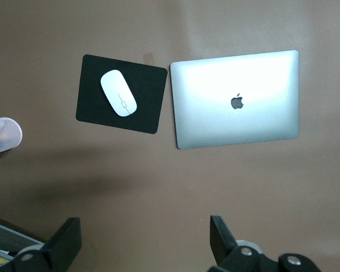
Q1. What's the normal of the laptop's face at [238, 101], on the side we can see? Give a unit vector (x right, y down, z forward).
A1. [0.03, 0.15, -0.99]

